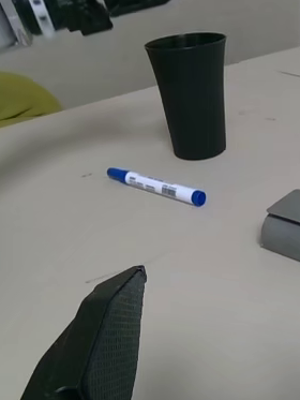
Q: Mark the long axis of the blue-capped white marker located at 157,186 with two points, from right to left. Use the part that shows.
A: 205,200 and 107,171
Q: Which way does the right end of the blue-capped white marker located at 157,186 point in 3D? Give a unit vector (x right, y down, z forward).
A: [0.68, 0.22, -0.70]
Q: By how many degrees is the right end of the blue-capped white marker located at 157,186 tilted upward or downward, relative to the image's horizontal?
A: Down by 17°
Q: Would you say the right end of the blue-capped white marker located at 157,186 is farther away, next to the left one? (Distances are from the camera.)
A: No
